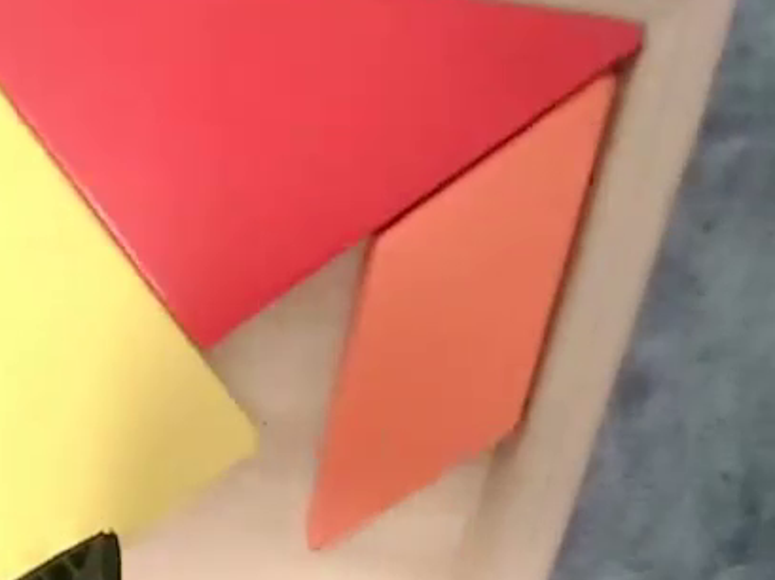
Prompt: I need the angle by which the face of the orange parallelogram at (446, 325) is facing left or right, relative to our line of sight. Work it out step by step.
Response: Normal (right, down, forward): x=0.17, y=0.18, z=-0.97
Result: 14° right

